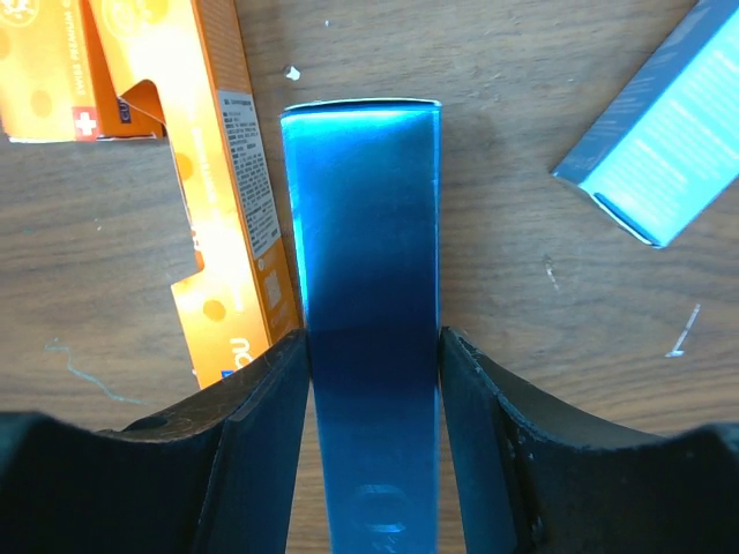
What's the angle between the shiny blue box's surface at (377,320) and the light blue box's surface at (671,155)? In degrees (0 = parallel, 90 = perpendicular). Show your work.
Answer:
Normal (right, down, forward): (-0.05, 0.33, -0.94)
Other normal: (-0.15, 0.32, -0.94)
Result: 6 degrees.
